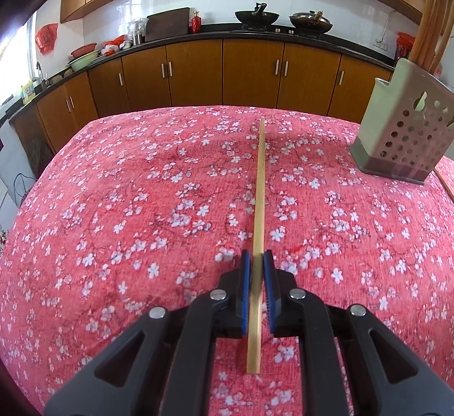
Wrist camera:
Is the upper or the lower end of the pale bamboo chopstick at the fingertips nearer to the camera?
Lower
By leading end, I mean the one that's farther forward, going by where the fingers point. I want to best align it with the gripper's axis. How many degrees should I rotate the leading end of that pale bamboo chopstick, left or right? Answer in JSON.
{"turn": "left", "degrees": 3}
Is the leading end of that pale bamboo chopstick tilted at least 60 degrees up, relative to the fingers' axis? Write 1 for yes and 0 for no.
0
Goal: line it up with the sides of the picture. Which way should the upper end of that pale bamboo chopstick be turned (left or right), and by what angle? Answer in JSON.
{"turn": "left", "degrees": 2}
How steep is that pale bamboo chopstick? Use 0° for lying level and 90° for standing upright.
0 degrees
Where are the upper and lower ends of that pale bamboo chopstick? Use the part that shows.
(262,117) and (252,373)
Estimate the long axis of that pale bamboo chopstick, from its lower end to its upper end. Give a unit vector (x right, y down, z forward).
(0.13, -0.77, 0.62)
